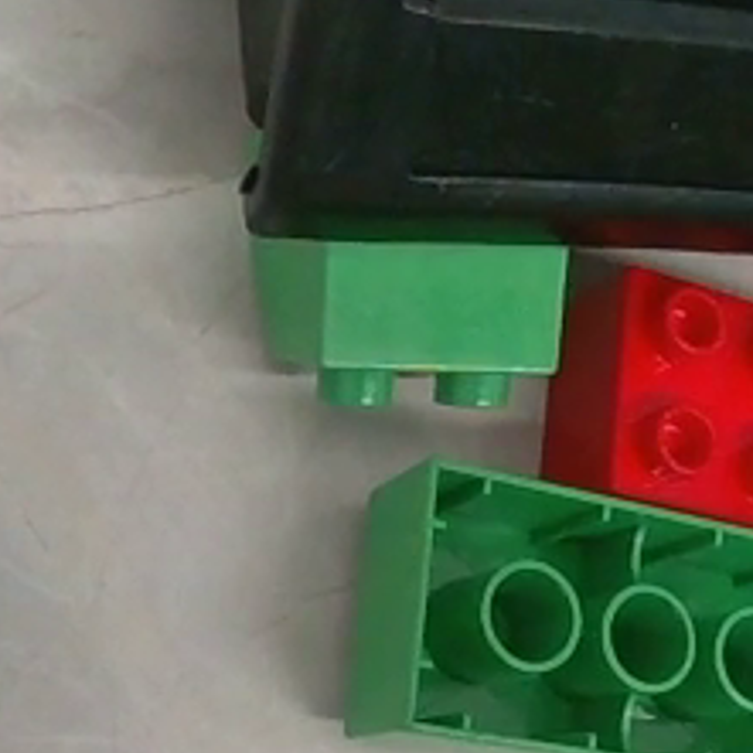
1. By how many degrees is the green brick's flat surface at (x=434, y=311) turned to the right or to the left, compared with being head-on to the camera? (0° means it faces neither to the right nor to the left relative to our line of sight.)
to the right by 24°
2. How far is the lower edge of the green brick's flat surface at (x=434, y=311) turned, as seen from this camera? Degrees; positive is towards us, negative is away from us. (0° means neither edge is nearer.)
-4
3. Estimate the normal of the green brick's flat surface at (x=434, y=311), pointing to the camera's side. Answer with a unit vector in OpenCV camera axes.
[0.37, 0.11, -0.92]
